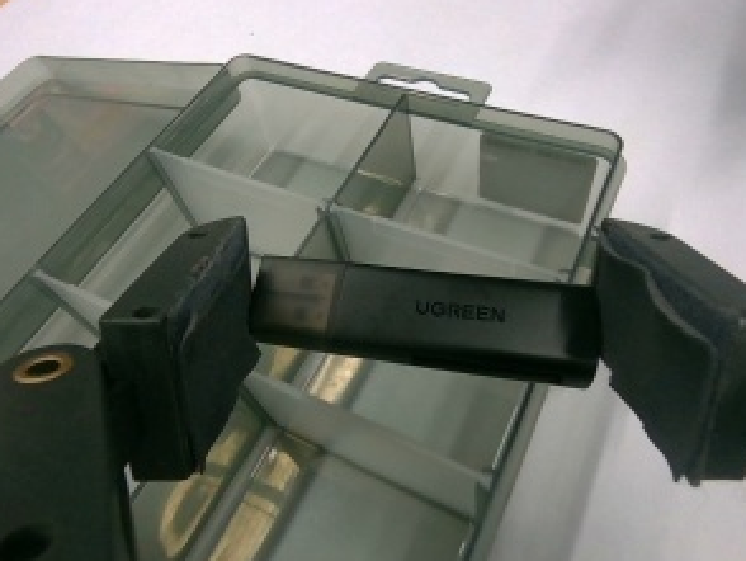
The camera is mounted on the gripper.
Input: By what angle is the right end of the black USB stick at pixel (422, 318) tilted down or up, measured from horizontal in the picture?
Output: down by 7°
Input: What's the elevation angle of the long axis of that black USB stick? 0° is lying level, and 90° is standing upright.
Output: 2°
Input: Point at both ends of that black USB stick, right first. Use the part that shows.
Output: (599, 341) and (252, 296)
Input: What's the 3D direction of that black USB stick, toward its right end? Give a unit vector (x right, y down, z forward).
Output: (0.97, 0.12, -0.19)
